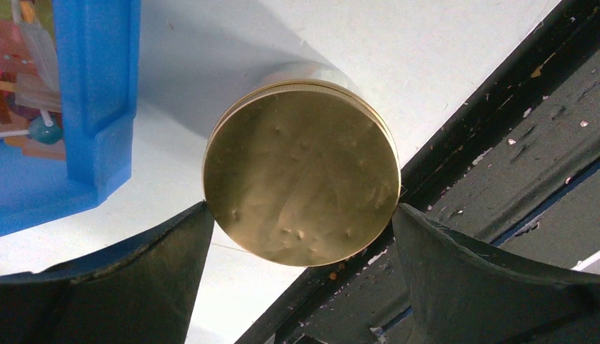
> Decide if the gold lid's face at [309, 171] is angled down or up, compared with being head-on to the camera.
down
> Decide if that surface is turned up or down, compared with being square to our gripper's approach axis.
up
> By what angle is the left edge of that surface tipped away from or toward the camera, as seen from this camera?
away by 3°
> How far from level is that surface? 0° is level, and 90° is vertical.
1°
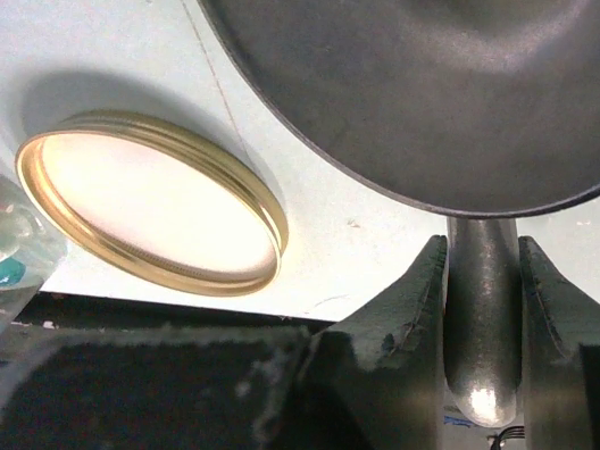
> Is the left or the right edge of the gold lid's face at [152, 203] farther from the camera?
left
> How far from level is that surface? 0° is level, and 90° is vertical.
0°
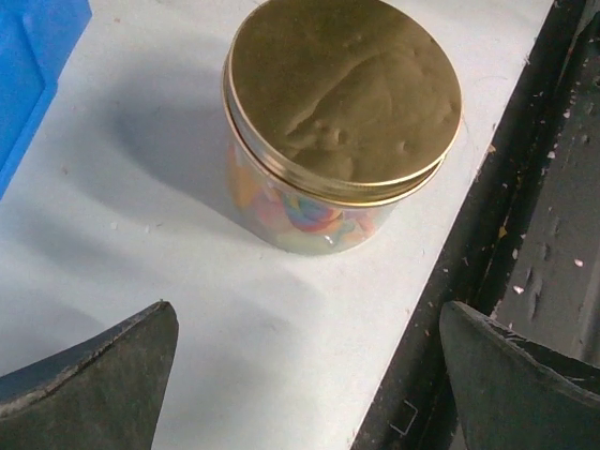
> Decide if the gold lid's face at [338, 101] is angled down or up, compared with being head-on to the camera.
up
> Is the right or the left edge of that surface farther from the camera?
right
